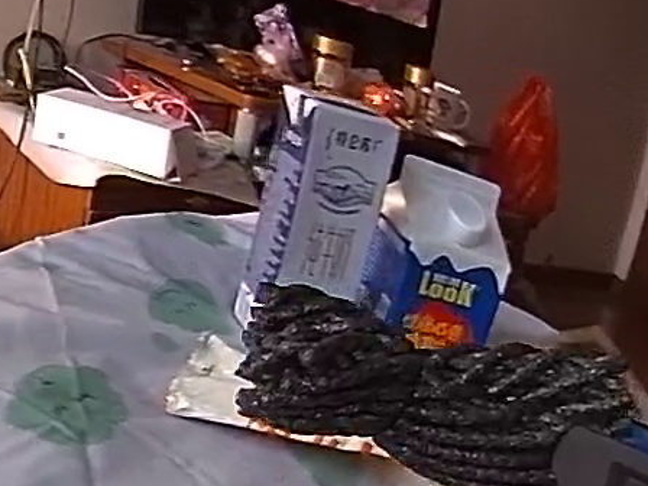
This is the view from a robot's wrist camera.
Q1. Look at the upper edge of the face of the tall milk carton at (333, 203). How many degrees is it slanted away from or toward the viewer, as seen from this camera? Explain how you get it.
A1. Normal (right, down, forward): (0.43, 0.38, -0.82)
Result: toward the viewer by 22 degrees

